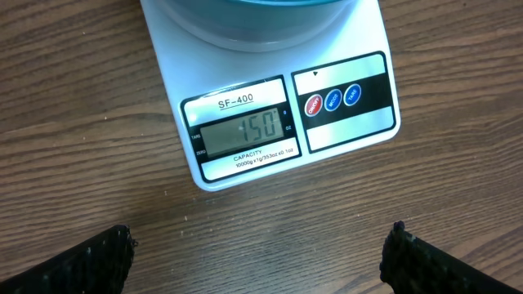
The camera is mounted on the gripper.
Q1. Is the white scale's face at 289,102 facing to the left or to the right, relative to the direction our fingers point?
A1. right

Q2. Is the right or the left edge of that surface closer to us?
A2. left

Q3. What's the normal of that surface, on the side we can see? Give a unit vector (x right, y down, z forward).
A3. x=0.15, y=0.12, z=-0.98

